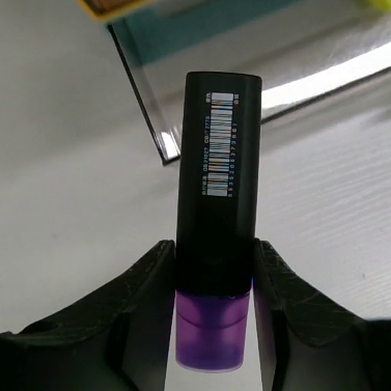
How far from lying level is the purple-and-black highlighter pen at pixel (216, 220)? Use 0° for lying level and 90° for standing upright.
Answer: 7 degrees
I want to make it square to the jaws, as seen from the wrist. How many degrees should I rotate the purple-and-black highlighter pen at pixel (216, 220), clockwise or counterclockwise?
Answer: turn it counterclockwise by 6 degrees
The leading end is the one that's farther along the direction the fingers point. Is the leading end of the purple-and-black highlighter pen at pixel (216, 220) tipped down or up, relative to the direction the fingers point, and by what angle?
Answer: up by 50 degrees
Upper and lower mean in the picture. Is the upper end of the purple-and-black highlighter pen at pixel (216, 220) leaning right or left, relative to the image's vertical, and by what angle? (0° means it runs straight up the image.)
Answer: right by 4 degrees
